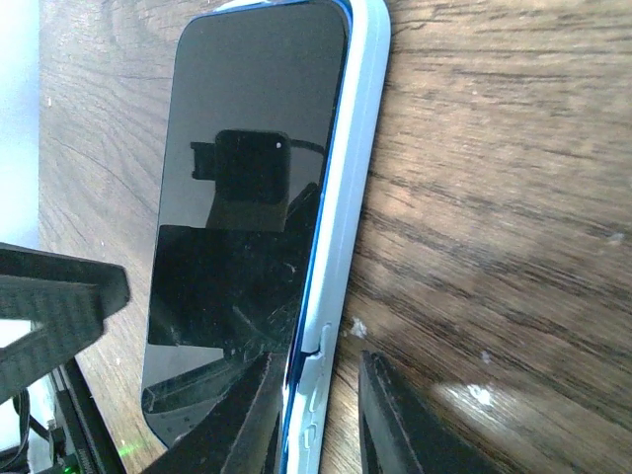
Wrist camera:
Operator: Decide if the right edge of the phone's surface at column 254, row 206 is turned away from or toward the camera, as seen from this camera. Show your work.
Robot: Normal (right, down, forward): x=-0.62, y=0.04, z=-0.78
Result: toward
